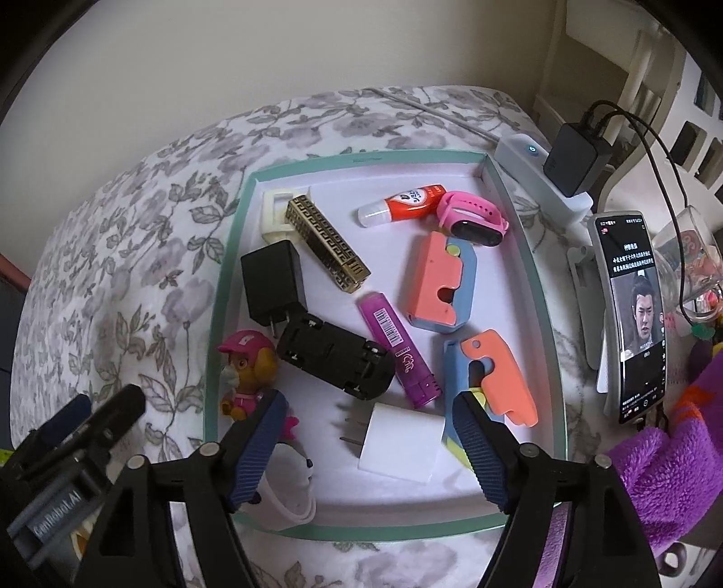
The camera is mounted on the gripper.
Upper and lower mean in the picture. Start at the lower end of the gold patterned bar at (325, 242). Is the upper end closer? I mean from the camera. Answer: No
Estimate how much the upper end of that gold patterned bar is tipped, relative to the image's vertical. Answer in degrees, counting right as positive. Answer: -39
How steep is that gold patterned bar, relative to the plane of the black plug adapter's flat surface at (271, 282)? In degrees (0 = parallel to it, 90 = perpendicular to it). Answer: 13 degrees
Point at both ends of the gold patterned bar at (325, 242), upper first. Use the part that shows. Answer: (290, 199) and (360, 286)
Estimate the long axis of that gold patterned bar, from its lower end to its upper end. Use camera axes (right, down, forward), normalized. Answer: [-0.62, -0.78, 0.08]
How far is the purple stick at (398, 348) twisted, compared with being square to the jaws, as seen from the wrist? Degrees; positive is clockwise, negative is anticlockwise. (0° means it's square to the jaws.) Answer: -32
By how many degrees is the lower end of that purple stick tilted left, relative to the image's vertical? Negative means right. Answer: -29
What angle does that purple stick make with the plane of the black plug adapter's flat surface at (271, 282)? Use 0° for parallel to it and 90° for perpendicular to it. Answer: 7 degrees
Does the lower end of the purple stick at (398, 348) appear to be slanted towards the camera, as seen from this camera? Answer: Yes
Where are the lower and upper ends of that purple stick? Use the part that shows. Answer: (429, 403) and (367, 293)
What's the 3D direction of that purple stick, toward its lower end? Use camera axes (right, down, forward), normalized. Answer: [0.44, 0.79, -0.43]
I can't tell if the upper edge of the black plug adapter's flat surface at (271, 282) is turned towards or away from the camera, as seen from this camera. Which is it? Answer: Away from the camera
